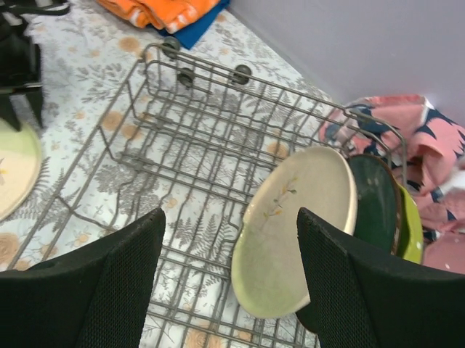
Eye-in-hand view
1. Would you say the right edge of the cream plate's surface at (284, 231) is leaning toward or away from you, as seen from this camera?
toward me
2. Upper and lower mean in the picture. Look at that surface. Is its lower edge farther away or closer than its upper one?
closer
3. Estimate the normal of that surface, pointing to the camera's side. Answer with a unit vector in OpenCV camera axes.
(-0.84, -0.45, -0.30)
